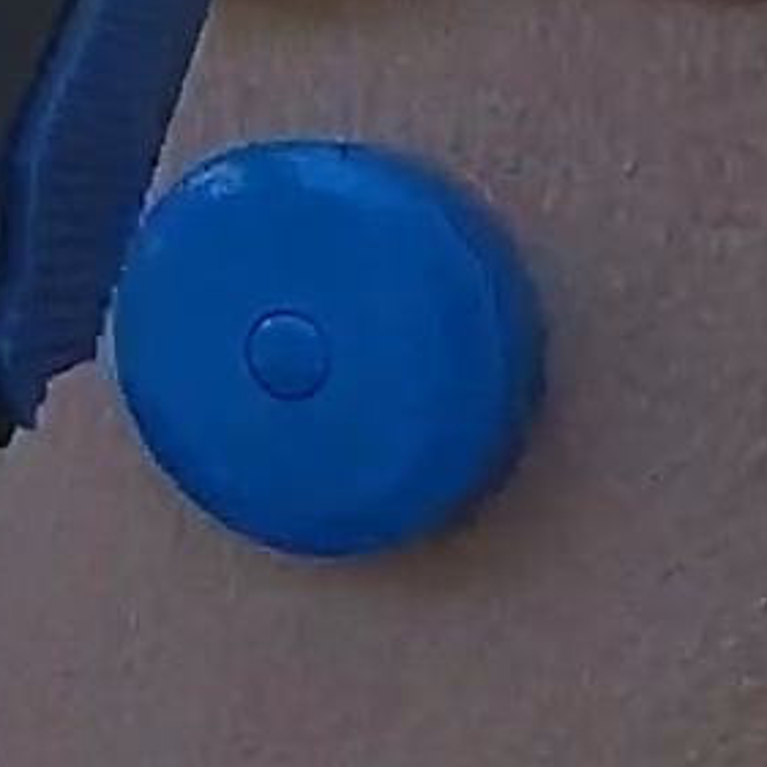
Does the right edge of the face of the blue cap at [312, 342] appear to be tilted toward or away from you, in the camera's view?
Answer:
Toward
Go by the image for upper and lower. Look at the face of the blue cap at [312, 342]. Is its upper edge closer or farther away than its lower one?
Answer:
Closer
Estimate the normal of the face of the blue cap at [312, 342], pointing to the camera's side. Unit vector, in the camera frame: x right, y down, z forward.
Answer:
x=-0.46, y=0.15, z=-0.87
